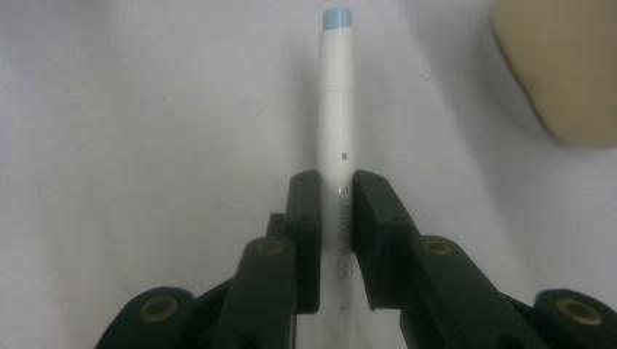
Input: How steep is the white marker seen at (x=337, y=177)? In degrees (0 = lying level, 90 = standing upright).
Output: 10°
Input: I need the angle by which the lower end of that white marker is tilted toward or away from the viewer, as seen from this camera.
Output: 5° away
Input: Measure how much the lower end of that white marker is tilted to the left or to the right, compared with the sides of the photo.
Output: 0°
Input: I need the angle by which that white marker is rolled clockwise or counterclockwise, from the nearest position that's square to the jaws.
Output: 0°
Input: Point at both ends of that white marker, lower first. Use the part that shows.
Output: (x=336, y=347) and (x=338, y=7)
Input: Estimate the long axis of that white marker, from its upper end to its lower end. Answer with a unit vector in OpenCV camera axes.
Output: [0.00, 1.00, 0.06]
